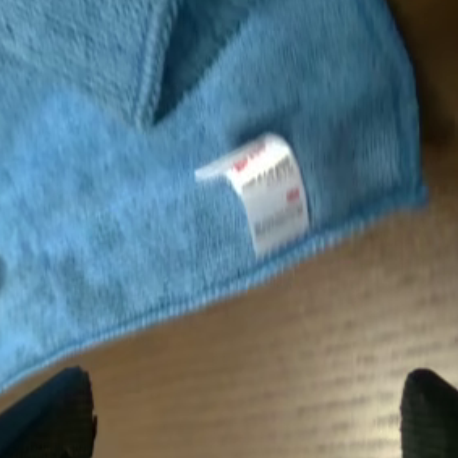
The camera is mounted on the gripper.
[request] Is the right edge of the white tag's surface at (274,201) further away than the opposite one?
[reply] No
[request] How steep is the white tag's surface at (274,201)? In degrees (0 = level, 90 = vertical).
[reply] 3 deg
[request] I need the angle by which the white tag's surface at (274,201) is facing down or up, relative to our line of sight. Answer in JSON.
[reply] {"direction": "down", "degrees": 9}
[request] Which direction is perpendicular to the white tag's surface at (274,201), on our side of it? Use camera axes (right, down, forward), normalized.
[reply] x=-0.55, y=0.18, z=-0.82
